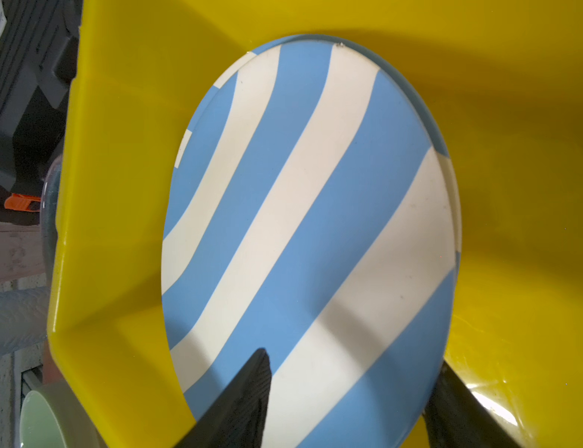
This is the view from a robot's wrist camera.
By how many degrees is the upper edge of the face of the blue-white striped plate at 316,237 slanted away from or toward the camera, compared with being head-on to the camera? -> 0°.
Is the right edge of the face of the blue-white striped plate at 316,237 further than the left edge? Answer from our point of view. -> Nope.
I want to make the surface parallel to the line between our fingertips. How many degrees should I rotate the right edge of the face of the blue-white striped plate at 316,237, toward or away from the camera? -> Turn it away from the camera by 34°.
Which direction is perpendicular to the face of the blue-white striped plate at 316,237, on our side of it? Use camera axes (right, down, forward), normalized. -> [-0.71, -0.04, -0.71]
